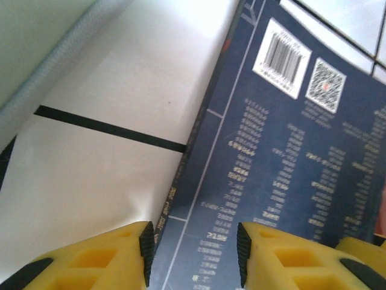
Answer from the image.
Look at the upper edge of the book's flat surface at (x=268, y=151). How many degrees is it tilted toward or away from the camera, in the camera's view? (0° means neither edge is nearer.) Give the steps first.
Normal (right, down, forward): x=0.40, y=0.00, z=-0.91
Result: Toward by 2°
